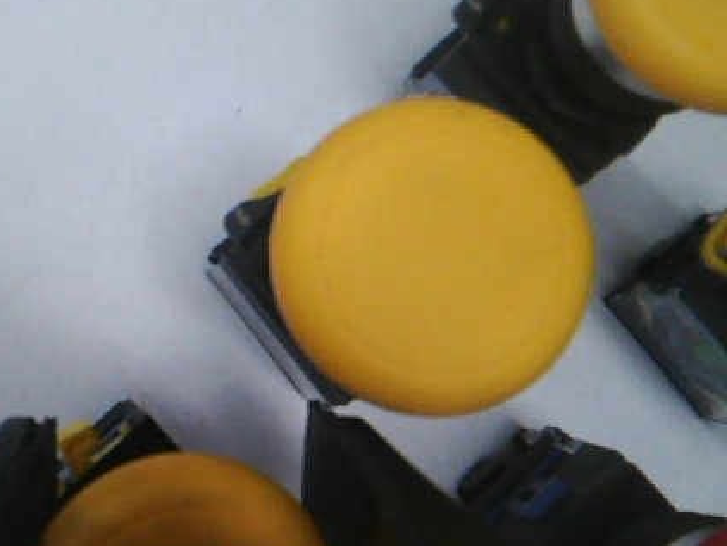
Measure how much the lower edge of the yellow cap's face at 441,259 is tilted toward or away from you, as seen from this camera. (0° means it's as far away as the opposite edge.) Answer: Toward me by 7°.
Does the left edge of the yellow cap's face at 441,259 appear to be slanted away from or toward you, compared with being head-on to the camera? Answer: Toward me.
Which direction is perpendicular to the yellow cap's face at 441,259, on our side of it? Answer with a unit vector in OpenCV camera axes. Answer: [0.25, -0.09, -0.96]
